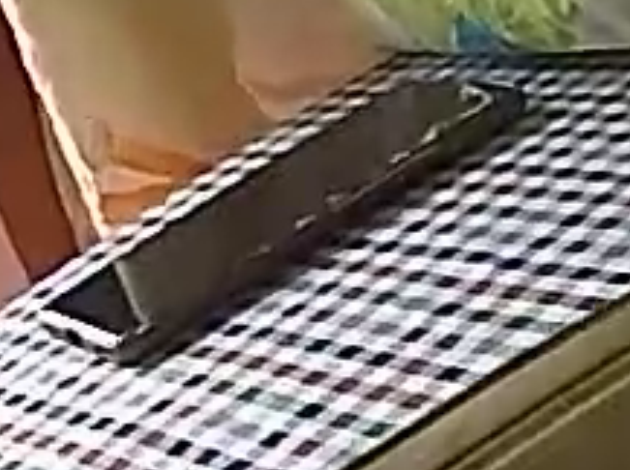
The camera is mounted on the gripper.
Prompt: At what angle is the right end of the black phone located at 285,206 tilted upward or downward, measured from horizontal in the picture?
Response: Up by 32 degrees.

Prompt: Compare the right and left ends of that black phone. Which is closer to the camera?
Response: Left.

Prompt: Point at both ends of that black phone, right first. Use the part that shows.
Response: 513,68 and 63,352

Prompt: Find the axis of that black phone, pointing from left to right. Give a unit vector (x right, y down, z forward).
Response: x=0.79, y=-0.48, z=0.39

